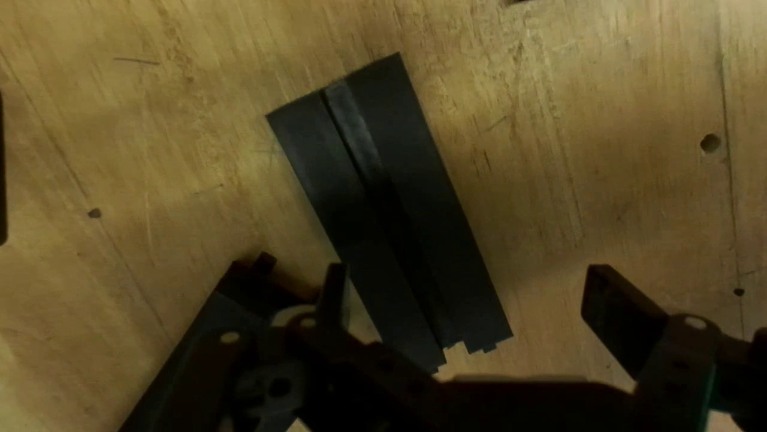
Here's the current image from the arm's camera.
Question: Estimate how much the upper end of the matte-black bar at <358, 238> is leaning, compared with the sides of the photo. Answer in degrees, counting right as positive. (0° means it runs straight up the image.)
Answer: -27

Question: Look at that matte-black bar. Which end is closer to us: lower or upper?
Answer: Upper.

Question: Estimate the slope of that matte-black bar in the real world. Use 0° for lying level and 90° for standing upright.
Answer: 0 degrees.

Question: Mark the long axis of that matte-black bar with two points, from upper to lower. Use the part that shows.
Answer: <288, 103> and <427, 375>

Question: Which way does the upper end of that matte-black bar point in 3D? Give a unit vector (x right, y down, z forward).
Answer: (-0.42, -0.86, -0.29)

